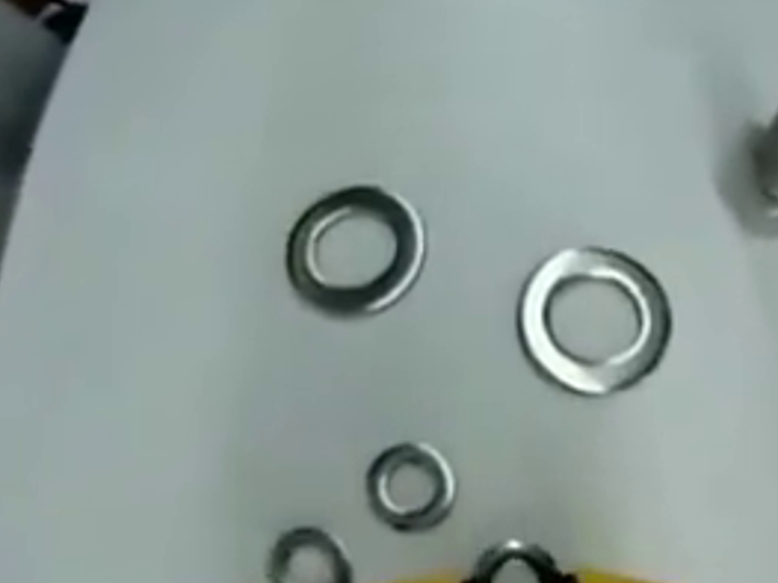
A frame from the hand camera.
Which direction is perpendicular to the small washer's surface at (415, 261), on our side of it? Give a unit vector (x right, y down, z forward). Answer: (-0.18, -0.42, -0.89)
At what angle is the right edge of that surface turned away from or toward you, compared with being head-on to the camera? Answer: 9° toward
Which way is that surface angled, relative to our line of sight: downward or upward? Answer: up
